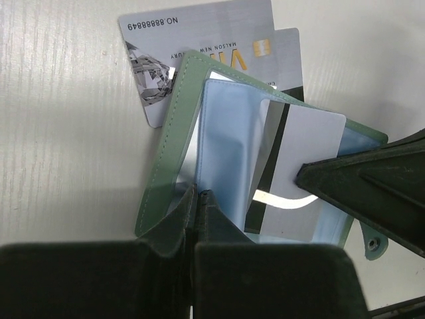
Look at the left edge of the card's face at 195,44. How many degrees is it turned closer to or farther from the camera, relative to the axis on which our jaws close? closer by 24°
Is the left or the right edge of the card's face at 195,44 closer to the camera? left
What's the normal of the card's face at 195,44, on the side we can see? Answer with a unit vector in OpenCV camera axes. x=0.40, y=0.21, z=-0.89
